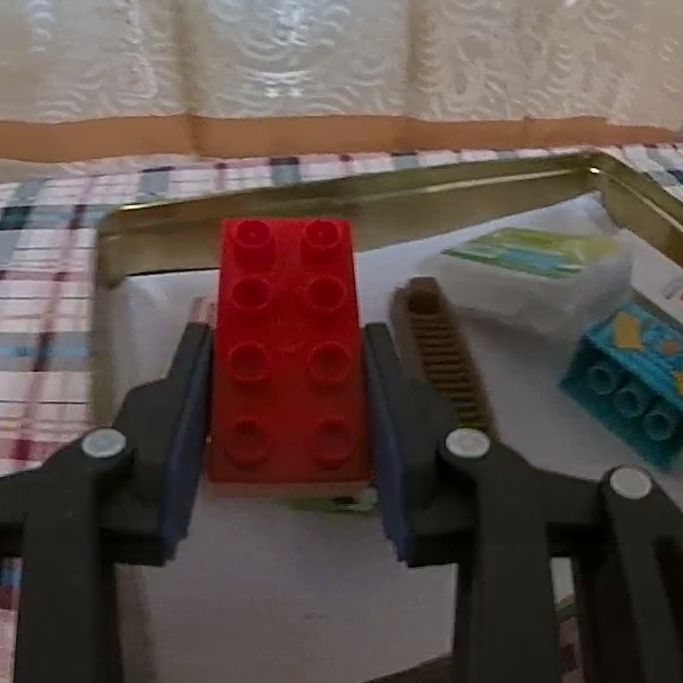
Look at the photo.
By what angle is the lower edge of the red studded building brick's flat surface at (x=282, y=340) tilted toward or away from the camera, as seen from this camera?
25° toward
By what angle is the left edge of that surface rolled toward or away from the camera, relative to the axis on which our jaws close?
0°
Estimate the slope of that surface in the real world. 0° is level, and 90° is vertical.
19°
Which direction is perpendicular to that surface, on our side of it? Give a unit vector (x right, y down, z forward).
[0.11, -0.42, -0.90]
